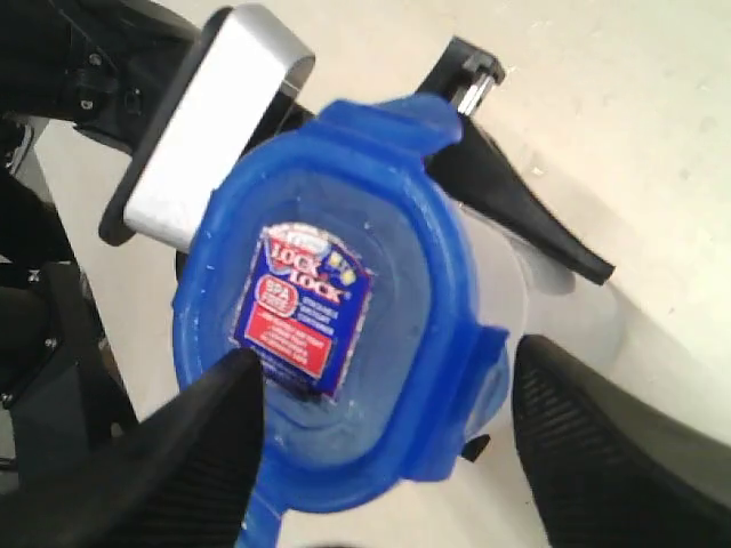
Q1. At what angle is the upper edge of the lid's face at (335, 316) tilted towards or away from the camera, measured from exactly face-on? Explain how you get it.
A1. Normal (right, down, forward): (-0.57, -0.07, -0.82)
Result: away by 1 degree

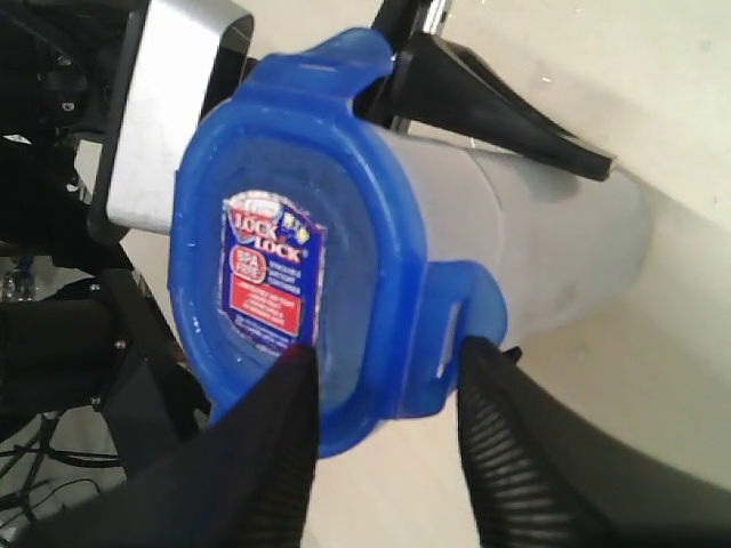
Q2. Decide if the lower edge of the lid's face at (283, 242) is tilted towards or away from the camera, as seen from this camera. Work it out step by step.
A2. Normal (right, down, forward): (-0.69, 0.13, -0.71)
Result: away

